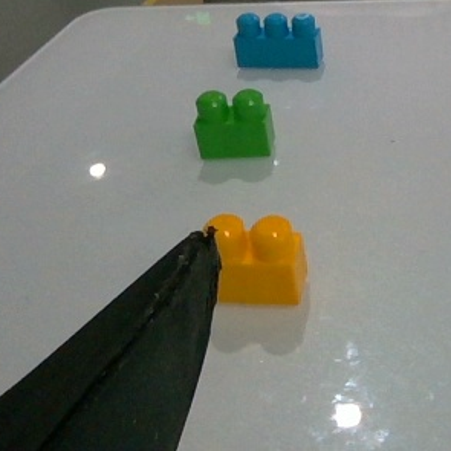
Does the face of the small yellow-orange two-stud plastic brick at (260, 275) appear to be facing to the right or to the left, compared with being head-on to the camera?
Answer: left
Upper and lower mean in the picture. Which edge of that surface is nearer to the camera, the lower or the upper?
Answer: upper
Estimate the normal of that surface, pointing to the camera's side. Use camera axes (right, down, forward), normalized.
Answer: [-0.27, 0.59, -0.76]
